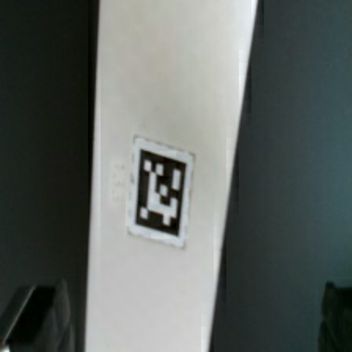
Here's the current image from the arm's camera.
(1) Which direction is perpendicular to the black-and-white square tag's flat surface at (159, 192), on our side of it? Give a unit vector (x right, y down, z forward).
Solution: (0.02, 0.28, -0.96)
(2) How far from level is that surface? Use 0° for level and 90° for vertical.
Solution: 2°.
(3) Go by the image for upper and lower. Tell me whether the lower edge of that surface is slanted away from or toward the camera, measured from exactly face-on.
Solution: Away.
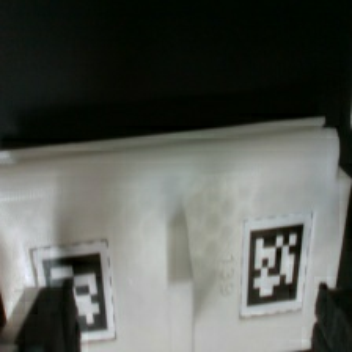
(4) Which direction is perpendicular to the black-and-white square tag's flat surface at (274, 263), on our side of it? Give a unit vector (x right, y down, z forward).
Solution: (0.07, 0.40, -0.91)
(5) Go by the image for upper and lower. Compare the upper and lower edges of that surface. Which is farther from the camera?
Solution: Lower.
